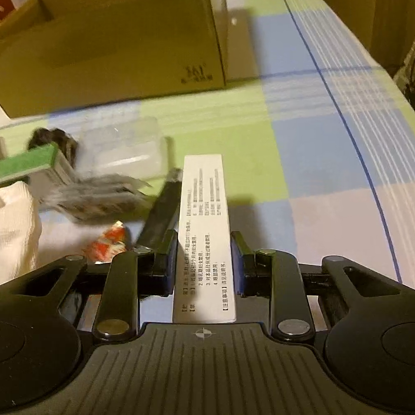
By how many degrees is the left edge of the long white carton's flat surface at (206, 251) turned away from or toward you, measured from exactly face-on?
1° away from me.
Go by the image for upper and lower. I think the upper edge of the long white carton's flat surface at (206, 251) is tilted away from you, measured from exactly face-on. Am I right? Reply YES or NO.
YES
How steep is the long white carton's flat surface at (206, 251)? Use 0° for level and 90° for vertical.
19°.
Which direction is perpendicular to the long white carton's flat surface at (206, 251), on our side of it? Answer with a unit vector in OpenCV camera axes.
(-0.01, -0.75, -0.67)
